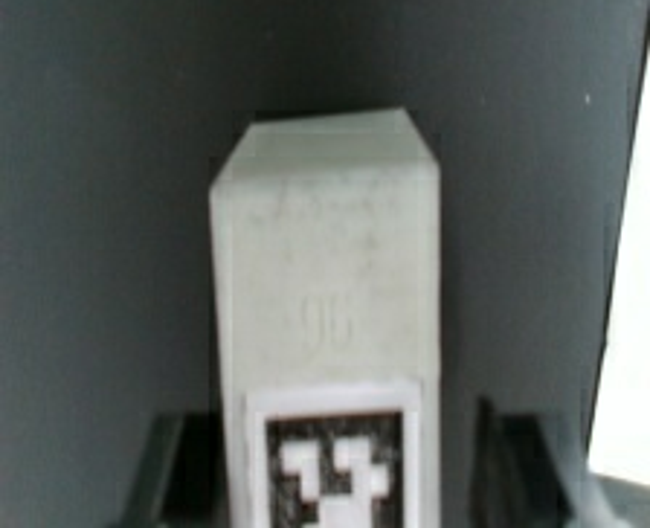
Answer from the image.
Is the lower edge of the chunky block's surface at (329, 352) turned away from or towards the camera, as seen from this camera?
away from the camera

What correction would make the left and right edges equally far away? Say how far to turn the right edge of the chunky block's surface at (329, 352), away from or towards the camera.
turn it 1 degree away from the camera

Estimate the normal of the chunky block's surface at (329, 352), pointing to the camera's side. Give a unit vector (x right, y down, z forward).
[-0.02, 0.31, -0.95]

